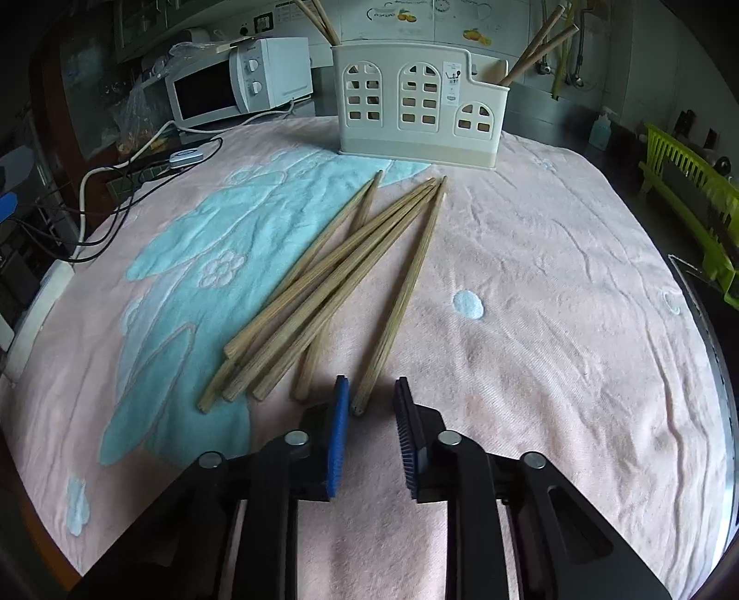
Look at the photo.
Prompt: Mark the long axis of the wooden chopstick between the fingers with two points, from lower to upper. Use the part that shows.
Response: (355, 415) and (447, 177)

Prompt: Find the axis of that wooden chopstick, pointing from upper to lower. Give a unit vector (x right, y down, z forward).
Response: (-0.35, 0.73, -0.59)

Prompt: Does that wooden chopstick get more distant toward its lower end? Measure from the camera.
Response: no

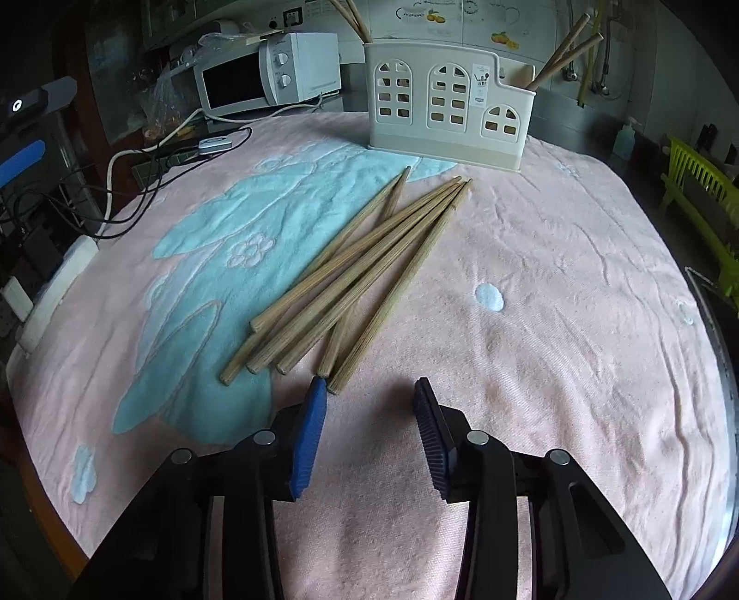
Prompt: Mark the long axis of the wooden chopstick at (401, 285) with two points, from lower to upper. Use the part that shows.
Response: (330, 391) and (470, 178)

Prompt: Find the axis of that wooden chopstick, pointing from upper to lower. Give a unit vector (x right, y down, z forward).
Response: (-0.49, 0.68, -0.54)

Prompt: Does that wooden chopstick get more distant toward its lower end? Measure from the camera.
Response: no

